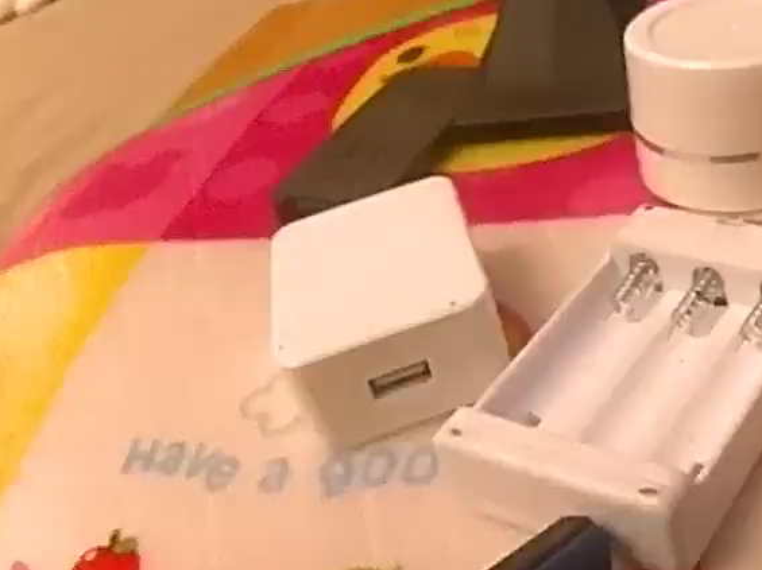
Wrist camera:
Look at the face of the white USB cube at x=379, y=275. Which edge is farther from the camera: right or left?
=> the left edge
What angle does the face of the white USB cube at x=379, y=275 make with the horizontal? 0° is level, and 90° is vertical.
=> 2°
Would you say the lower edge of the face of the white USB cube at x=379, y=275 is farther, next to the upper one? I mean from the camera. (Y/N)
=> N
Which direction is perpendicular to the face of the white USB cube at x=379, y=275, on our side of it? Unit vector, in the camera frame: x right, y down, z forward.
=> x=-0.30, y=-0.80, z=-0.53
